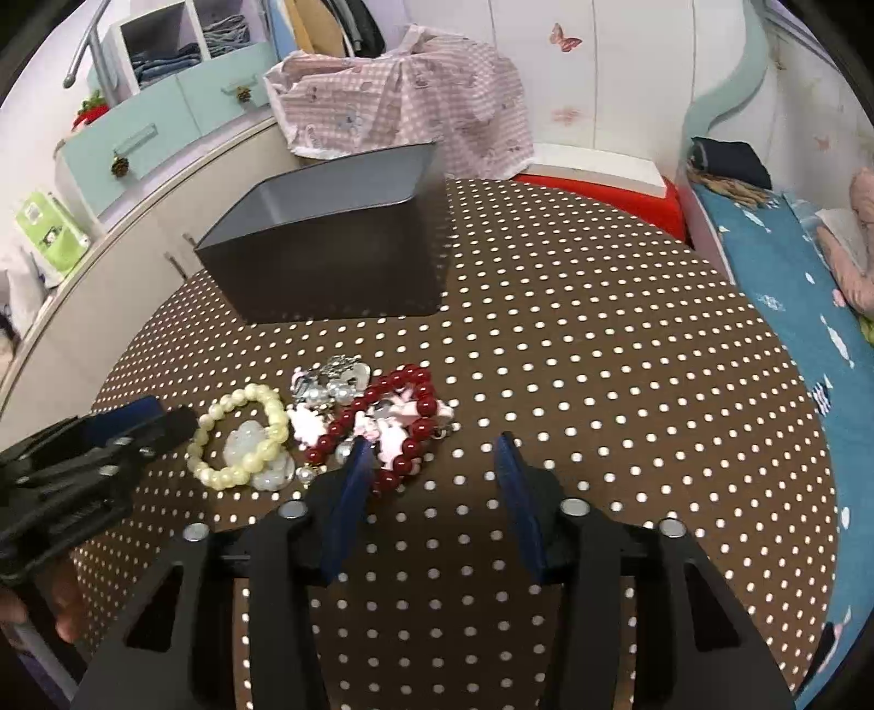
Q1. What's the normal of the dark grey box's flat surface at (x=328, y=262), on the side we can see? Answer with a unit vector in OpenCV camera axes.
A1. [-0.12, 0.80, -0.59]

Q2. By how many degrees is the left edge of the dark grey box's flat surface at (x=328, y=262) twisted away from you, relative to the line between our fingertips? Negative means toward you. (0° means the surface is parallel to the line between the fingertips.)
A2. 7

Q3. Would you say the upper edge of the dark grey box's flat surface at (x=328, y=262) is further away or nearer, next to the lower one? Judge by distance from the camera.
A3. nearer

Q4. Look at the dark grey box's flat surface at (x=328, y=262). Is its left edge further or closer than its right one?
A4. further

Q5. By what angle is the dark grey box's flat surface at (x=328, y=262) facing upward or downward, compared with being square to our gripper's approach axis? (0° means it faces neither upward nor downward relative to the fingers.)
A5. 40 degrees down

